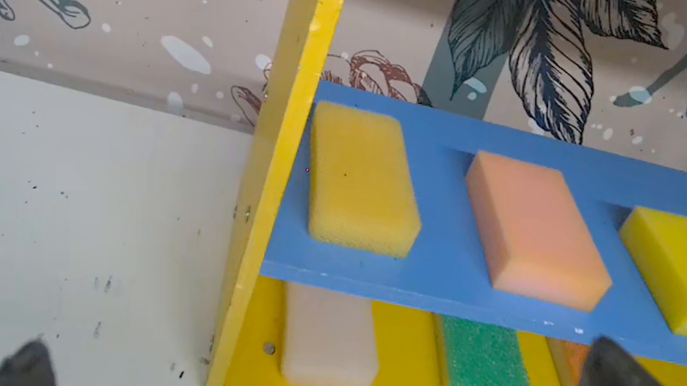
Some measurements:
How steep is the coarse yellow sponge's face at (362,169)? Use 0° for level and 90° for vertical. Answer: 2 deg
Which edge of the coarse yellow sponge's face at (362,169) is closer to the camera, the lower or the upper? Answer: lower
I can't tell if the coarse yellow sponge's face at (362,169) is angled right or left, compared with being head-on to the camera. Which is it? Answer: right
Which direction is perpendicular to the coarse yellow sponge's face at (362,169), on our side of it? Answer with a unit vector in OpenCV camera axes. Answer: x=0.27, y=-0.68, z=-0.68
